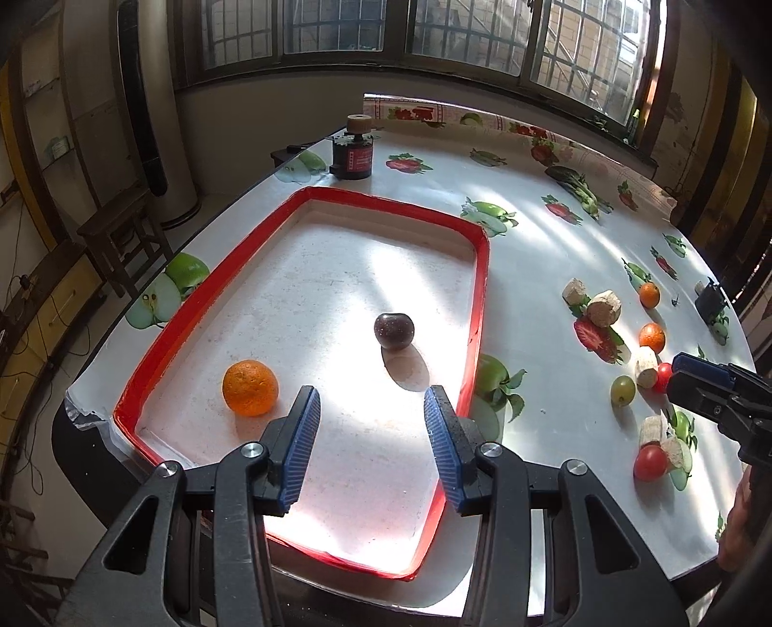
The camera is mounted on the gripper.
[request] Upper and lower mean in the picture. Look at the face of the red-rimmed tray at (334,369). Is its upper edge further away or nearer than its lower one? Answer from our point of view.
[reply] Further away.
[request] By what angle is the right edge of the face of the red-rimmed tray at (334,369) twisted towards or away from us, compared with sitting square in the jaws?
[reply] 3° away from us.
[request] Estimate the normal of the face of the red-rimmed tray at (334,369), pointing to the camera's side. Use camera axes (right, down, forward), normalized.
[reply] x=0.10, y=-0.63, z=-0.77
